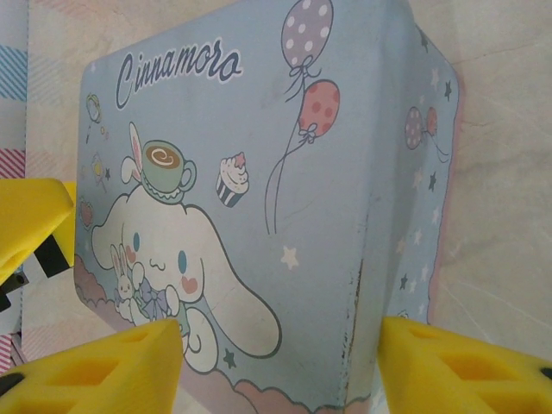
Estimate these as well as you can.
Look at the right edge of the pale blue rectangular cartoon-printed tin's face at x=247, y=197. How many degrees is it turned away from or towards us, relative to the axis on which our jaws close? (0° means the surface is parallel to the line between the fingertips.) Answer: Towards by 42°
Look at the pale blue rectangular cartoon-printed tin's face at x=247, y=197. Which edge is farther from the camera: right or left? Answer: Left
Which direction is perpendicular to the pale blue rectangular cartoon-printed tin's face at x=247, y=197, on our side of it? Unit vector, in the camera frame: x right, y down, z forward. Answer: [-0.66, 0.02, -0.75]
